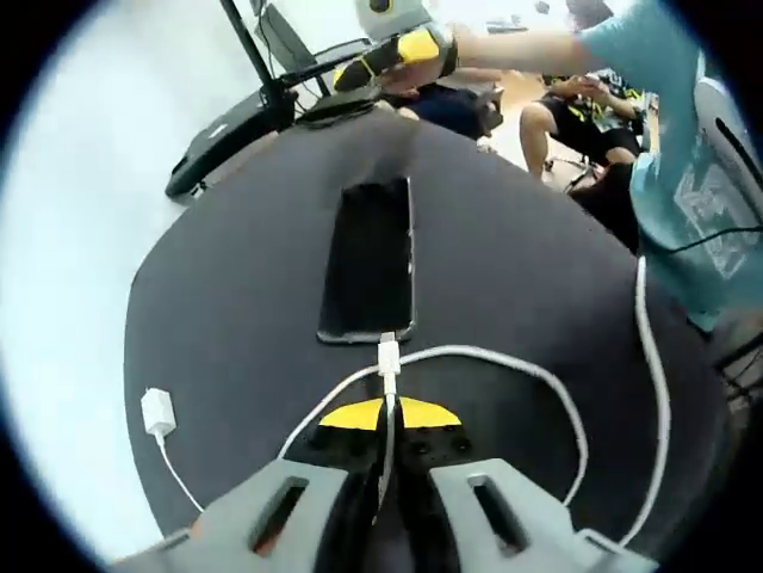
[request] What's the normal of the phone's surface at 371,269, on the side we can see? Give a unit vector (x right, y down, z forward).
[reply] [-0.27, -0.46, -0.85]
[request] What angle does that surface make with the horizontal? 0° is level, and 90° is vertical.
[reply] 0°
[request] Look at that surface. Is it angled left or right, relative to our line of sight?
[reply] left
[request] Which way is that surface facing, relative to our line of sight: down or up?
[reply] up
